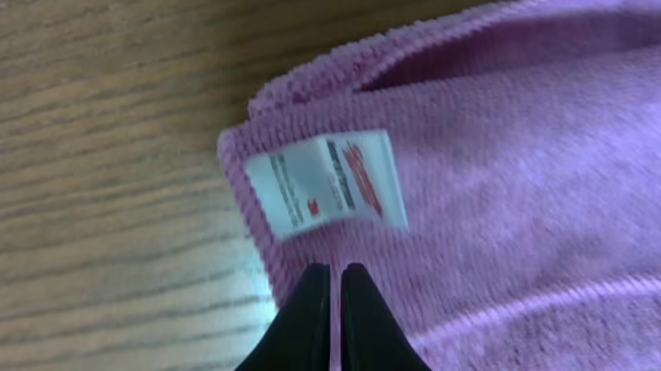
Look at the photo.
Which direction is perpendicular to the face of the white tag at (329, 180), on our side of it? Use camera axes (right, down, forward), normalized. x=0.08, y=0.32, z=-0.94
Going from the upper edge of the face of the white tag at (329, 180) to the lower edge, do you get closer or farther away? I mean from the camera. Farther away
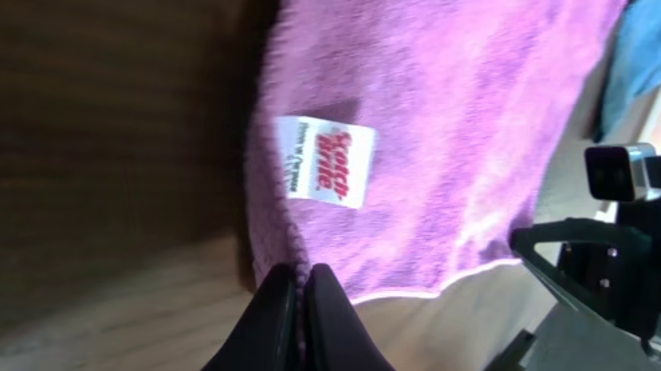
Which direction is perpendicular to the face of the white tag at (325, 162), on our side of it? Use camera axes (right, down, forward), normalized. x=0.73, y=0.39, z=-0.56
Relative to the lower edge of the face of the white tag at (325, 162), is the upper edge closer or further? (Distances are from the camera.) Closer
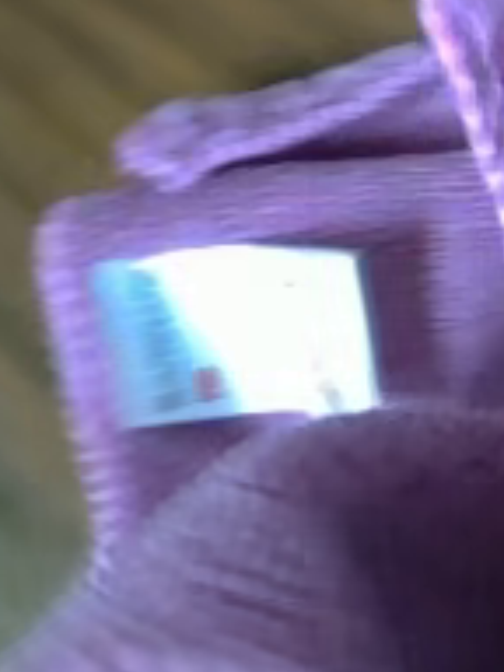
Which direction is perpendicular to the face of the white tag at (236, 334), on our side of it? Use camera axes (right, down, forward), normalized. x=-0.37, y=0.00, z=-0.93
